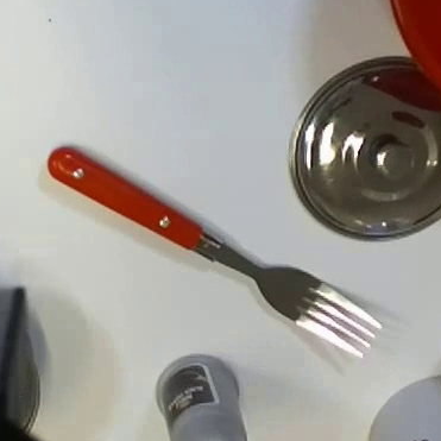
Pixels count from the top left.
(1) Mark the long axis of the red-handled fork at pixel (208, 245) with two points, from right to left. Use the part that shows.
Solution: (373, 341) and (51, 154)
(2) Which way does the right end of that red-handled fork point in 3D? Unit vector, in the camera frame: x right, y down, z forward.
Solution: [0.81, 0.49, 0.32]
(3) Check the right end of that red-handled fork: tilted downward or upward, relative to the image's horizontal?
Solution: Down
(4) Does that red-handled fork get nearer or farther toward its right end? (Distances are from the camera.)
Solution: Farther
